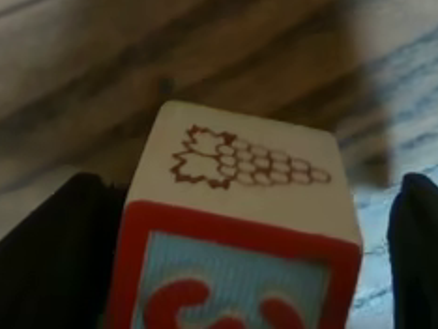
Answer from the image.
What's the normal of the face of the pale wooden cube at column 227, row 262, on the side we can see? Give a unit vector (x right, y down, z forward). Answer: (-0.04, 0.41, -0.91)
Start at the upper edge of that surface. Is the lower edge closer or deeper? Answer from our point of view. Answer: Deeper.
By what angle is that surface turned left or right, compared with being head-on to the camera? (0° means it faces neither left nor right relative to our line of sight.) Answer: 1 deg left.
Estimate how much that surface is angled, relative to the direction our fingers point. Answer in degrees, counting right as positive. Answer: -1
